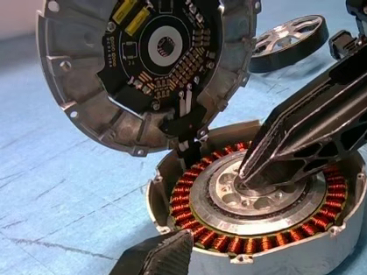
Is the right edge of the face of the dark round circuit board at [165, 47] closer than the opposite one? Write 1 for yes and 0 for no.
0
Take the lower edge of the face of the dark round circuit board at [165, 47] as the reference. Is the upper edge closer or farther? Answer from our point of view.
Closer.
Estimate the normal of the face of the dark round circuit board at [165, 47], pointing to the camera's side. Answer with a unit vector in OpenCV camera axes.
[0.56, 0.46, -0.69]
